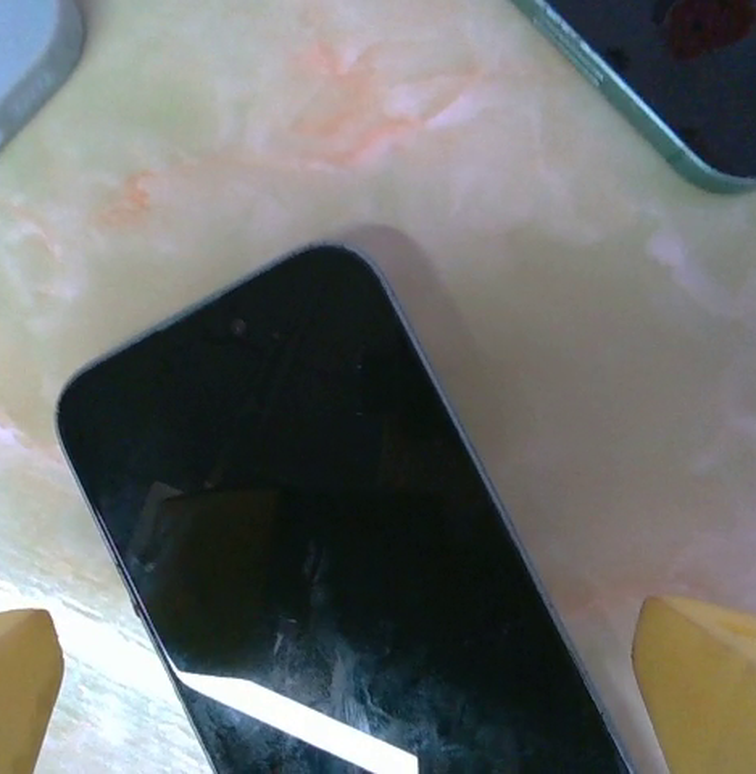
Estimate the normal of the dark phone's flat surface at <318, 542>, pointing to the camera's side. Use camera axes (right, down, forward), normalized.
x=-0.08, y=0.00, z=-1.00
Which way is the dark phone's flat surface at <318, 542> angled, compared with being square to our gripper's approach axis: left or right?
Left.
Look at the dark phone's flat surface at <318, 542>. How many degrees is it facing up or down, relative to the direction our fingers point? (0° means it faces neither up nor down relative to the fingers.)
Up by 25°.
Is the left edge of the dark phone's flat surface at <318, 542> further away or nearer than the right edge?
Further away.
